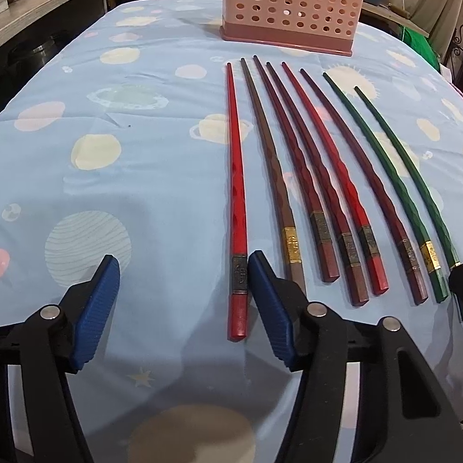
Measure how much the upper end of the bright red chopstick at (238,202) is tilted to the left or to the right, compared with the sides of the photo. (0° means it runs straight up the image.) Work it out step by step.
Ends: upper (228,62); lower (237,341)
Result: left by 2°
